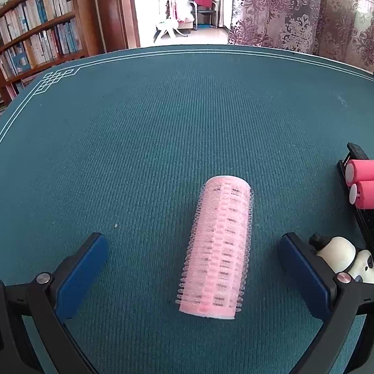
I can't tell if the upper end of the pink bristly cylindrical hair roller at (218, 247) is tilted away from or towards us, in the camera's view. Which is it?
Away.

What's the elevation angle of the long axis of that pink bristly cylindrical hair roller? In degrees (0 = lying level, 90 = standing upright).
0 degrees.

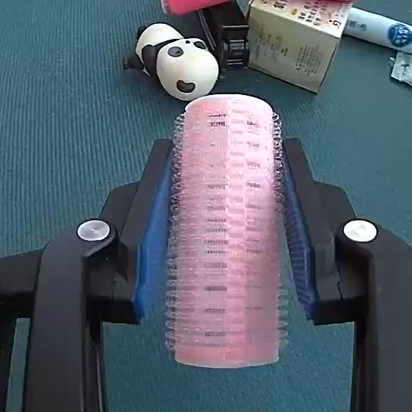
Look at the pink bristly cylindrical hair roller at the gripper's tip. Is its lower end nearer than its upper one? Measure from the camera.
Yes.

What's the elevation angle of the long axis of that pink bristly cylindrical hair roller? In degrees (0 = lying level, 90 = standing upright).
12 degrees.

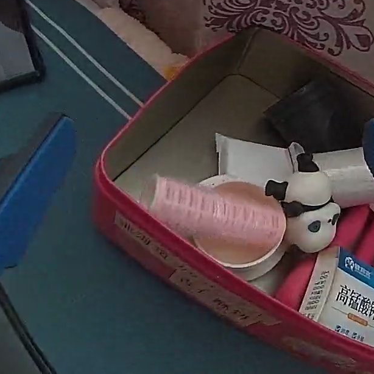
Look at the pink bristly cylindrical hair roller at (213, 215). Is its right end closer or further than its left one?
Further.

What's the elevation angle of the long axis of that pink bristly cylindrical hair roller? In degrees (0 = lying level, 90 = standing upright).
15 degrees.

